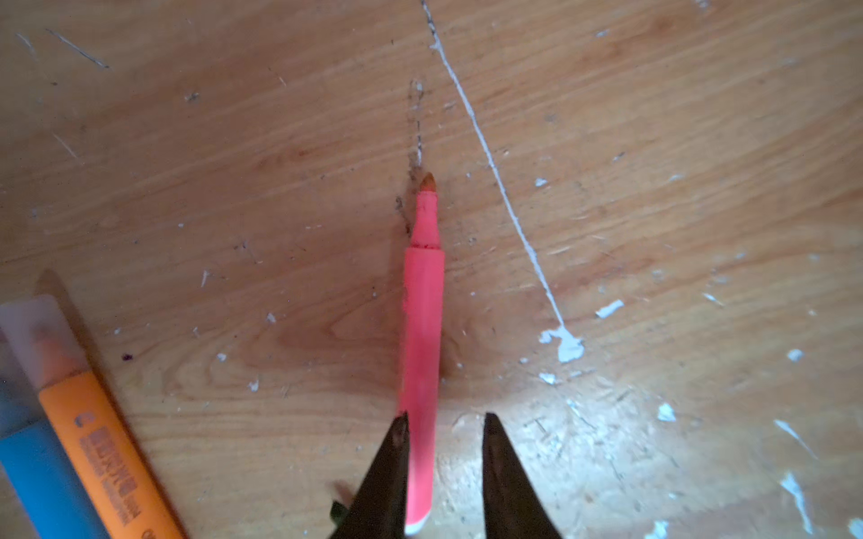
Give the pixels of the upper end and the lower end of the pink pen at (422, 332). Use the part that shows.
(425, 173) and (419, 534)

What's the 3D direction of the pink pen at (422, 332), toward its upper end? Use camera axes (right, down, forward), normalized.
[0.02, -1.00, 0.00]

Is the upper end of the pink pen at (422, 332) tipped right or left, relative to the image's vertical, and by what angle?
1 degree right

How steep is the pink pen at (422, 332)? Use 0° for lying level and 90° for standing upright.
3 degrees

